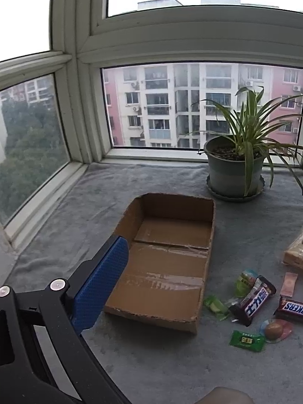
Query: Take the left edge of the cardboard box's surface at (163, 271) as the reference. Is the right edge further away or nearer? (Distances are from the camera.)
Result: nearer
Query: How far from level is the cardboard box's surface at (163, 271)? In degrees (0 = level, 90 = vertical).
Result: 0 degrees
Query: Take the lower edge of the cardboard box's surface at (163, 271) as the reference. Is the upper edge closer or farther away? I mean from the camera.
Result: farther away
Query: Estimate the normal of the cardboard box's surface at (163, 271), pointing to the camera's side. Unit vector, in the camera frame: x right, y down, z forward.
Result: [-0.15, -0.78, -0.61]
